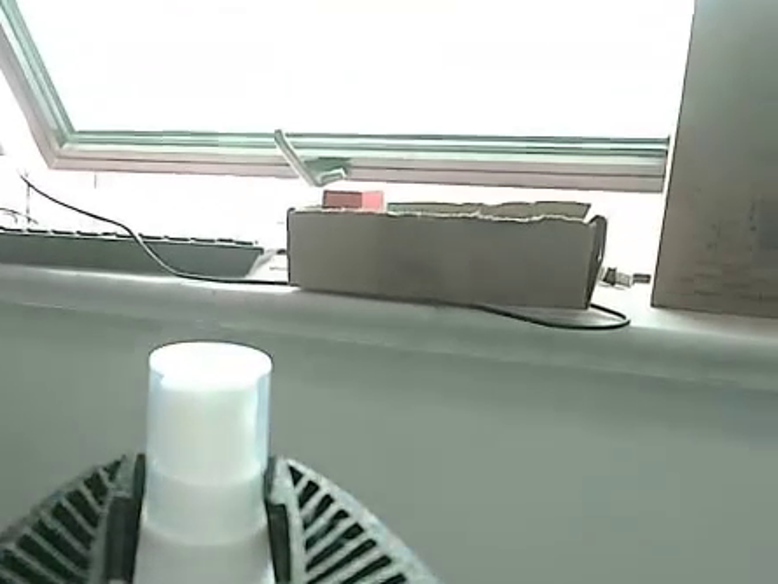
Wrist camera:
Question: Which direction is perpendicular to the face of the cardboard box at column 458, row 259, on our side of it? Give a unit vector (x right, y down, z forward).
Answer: x=-0.31, y=0.31, z=-0.90

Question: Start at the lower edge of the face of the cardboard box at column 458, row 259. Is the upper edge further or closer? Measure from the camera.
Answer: closer

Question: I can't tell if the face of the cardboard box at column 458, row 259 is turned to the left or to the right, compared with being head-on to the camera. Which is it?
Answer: to the left

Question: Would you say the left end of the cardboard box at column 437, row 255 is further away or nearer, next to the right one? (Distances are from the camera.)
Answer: further away

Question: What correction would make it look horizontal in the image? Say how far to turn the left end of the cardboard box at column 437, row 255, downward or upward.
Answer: turn it downward by 1°

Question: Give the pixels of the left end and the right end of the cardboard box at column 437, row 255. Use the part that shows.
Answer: column 287, row 252 and column 603, row 259

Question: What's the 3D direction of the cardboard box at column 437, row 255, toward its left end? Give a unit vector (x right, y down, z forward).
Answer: x=-0.97, y=-0.05, z=0.25

